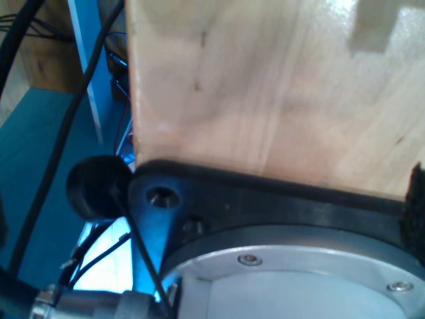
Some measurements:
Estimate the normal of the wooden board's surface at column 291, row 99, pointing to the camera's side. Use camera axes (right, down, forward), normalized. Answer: (-0.13, 0.69, -0.71)
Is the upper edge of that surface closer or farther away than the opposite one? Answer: closer
